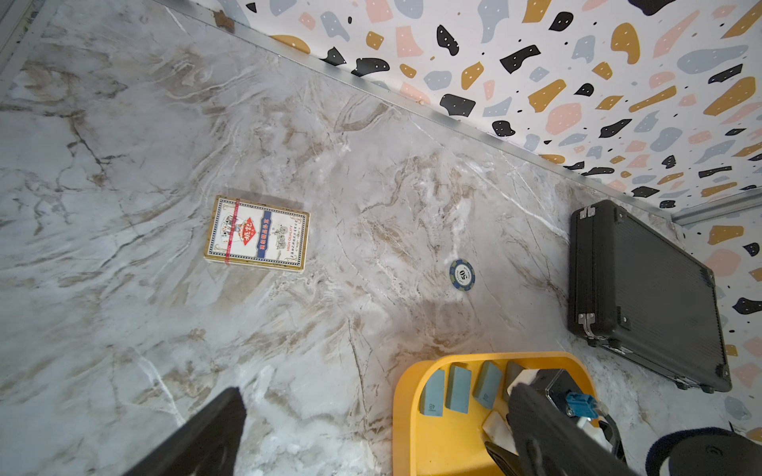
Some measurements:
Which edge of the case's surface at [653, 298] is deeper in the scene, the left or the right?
the right edge

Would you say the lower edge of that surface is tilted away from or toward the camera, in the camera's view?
toward the camera

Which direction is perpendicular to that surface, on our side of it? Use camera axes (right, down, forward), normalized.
[0.37, -0.26, -0.89]

